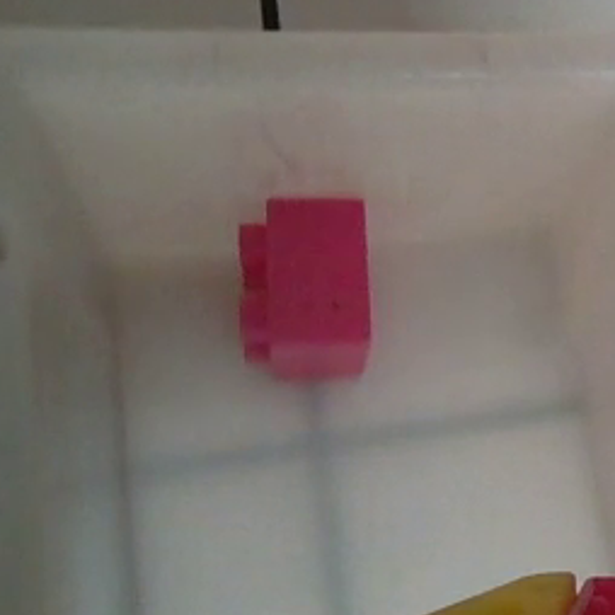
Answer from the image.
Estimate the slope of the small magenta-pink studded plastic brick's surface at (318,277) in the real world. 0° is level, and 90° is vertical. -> 3 deg
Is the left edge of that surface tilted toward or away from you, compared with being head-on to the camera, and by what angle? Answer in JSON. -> {"direction": "toward", "degrees": 4}
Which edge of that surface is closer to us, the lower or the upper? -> Lower
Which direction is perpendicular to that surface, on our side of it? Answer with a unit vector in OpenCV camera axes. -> [0.05, -0.32, -0.95]
